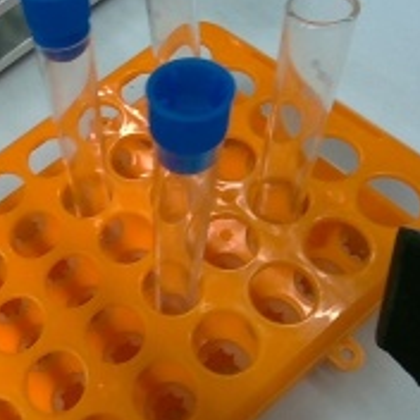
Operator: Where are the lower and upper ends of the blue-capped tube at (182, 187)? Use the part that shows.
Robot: (176, 314) and (188, 58)
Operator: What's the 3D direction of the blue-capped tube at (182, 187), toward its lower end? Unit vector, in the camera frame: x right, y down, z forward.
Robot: [-0.07, 0.55, 0.83]
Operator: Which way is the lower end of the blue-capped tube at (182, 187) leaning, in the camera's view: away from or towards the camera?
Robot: away
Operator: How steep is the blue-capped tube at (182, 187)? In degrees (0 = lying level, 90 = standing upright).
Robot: 84°
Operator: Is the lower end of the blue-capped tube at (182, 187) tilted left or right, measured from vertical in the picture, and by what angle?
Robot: 3° left
